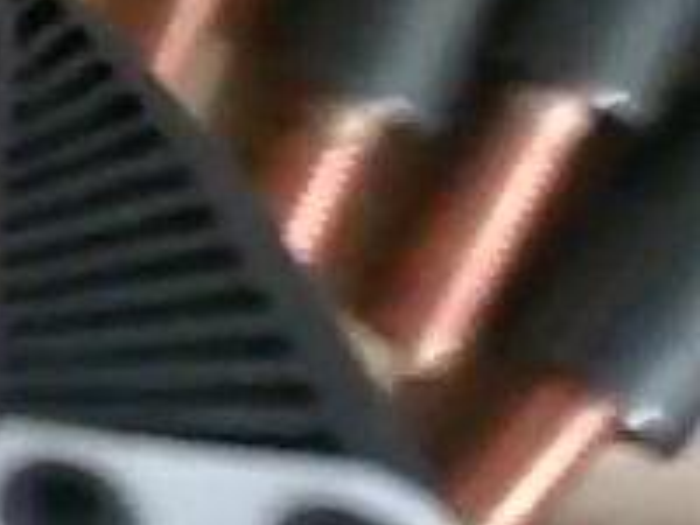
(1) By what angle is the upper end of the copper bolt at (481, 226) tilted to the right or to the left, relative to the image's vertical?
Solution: Right by 32°.
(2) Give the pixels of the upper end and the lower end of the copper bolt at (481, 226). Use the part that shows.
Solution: (567, 89) and (394, 363)
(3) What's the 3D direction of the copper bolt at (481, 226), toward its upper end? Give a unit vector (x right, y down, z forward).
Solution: (0.55, -0.84, -0.02)
